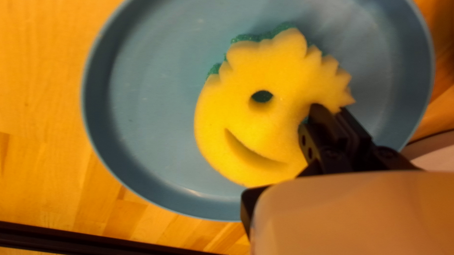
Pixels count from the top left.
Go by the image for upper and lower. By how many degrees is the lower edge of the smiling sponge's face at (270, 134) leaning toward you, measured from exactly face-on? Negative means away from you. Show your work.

Normal (right, down, forward): (-0.04, 0.46, -0.89)
Result: -29

